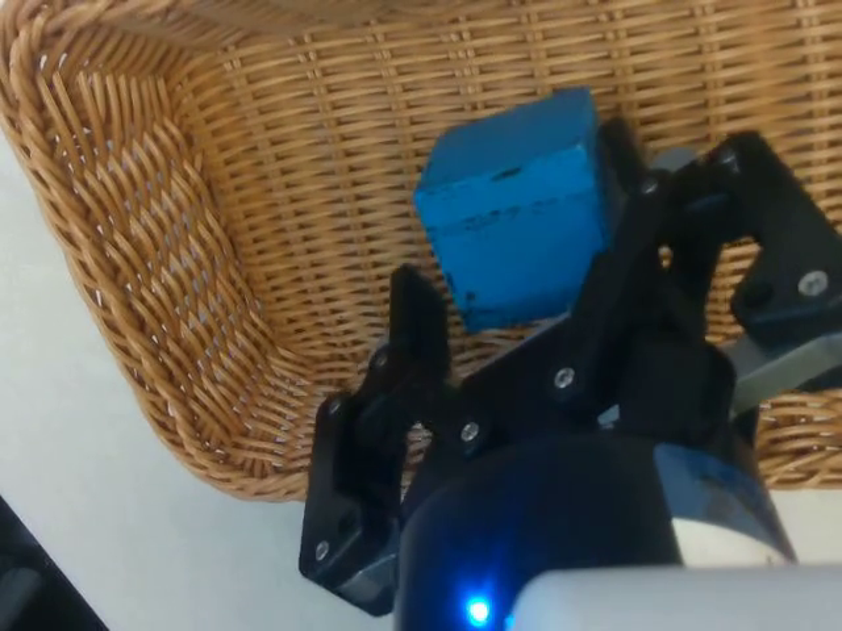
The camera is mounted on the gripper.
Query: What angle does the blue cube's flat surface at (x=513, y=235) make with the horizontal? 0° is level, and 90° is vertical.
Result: 3°
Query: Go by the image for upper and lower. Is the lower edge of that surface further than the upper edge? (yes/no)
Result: yes
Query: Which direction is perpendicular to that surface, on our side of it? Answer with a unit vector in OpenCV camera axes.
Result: (-0.20, 0.52, -0.83)
